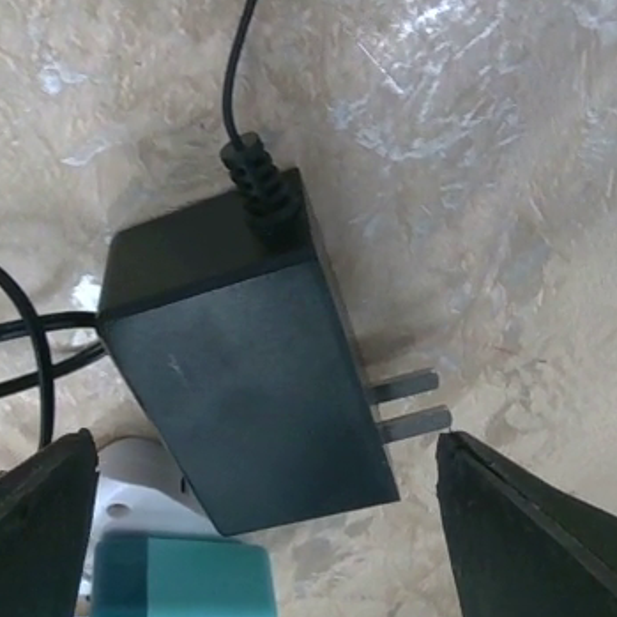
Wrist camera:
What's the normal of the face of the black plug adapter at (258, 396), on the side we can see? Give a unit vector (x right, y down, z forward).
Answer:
[0.06, 0.60, -0.79]
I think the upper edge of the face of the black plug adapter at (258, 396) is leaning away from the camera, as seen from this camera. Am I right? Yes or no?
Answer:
No.
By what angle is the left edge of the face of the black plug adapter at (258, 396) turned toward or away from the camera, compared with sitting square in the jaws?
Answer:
Toward by 2 degrees.
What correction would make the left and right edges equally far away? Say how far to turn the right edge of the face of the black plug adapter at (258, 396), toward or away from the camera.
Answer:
Turn it toward the camera by 1 degree.
